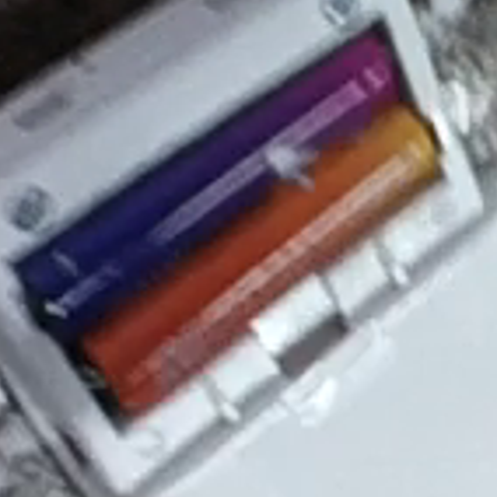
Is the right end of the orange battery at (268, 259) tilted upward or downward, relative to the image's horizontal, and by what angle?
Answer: 38° upward
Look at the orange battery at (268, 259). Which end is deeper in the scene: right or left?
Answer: the right end
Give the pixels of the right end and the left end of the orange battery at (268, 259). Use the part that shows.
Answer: (431, 130) and (106, 388)
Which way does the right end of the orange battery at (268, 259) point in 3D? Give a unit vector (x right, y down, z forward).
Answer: [0.76, -0.59, 0.28]
